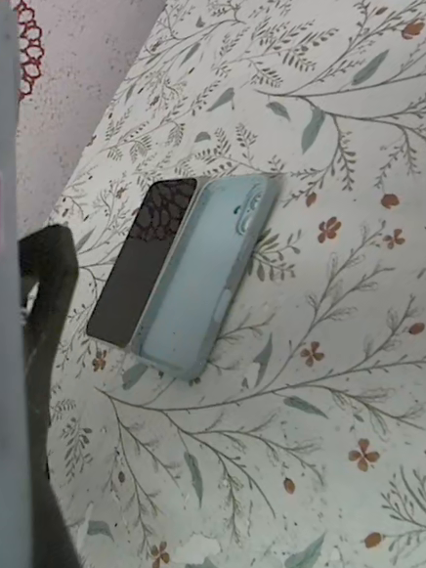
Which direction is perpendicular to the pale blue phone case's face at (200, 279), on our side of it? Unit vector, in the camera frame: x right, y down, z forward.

(-0.66, -0.48, -0.58)

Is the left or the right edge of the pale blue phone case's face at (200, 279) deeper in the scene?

Left.

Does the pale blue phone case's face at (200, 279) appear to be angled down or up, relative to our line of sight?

Up.

